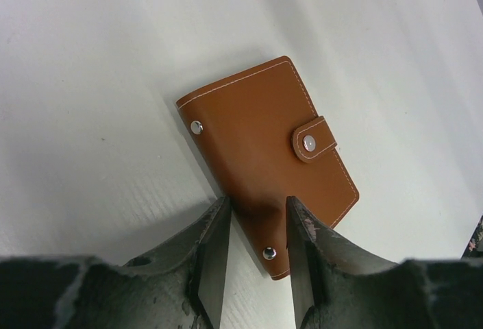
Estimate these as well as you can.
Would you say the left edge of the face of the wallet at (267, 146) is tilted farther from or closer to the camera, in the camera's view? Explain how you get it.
Normal (right, down, forward): [0.50, -0.14, -0.85]
Result: Closer to the camera.
